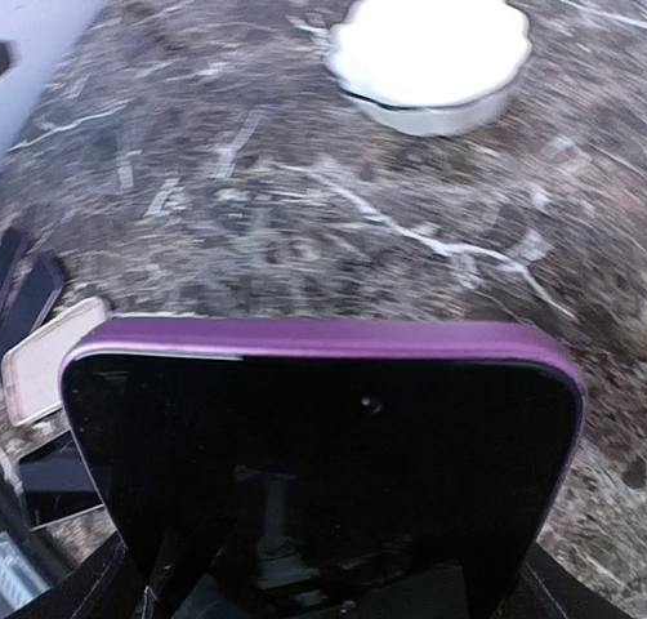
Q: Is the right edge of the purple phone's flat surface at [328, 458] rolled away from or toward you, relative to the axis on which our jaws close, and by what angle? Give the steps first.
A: Normal (right, down, forward): [-0.07, 0.43, -0.90]
Line between the fingertips: [1.00, -0.01, 0.01]
Result: 4° toward
